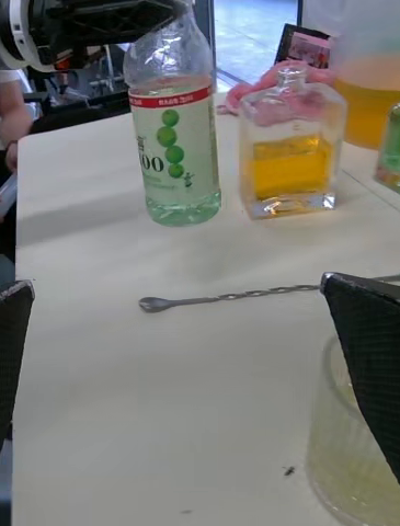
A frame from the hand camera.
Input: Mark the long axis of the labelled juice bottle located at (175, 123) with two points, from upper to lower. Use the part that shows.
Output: (161, 7) and (187, 225)
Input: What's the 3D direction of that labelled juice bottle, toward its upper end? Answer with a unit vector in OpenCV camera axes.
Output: (-0.07, -0.75, -0.66)
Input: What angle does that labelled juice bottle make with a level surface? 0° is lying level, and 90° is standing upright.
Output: 87°.
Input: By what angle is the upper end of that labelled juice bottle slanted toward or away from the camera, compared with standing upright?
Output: 2° toward the camera.
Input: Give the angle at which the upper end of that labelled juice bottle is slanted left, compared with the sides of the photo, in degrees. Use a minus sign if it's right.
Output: 7
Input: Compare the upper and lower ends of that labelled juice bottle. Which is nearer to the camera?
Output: The upper end.
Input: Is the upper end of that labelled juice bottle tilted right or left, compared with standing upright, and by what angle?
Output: 2° left.
